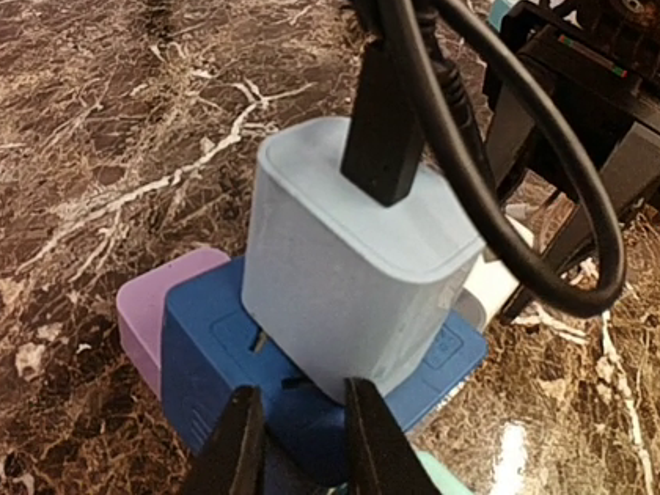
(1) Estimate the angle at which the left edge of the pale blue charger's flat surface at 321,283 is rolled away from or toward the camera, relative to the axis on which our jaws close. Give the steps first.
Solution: Normal (right, down, forward): [-0.65, 0.39, -0.65]
Line between the fingertips: [1.00, -0.02, 0.05]
Result: away from the camera by 44 degrees
